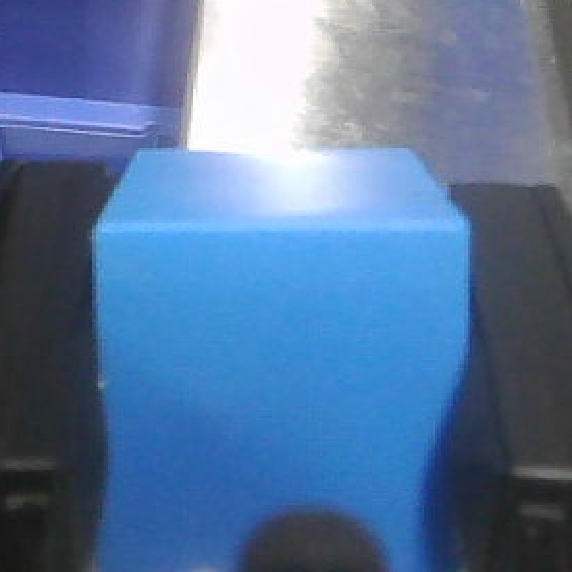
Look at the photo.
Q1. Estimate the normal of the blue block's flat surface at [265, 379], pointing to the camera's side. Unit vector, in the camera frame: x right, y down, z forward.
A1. x=0.11, y=0.42, z=-0.90

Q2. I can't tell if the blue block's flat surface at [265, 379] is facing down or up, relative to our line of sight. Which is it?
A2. down

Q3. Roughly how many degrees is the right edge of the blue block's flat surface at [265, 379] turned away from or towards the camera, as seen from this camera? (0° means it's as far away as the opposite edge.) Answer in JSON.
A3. {"direction": "away", "degrees": 6}

